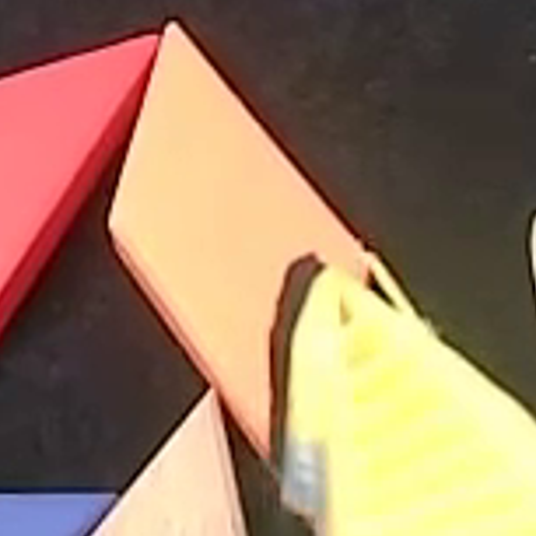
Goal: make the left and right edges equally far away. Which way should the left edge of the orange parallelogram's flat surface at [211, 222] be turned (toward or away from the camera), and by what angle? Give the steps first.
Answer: Normal (right, down, forward): x=-0.01, y=-0.45, z=-0.89
Result: Turn it toward the camera by 3 degrees
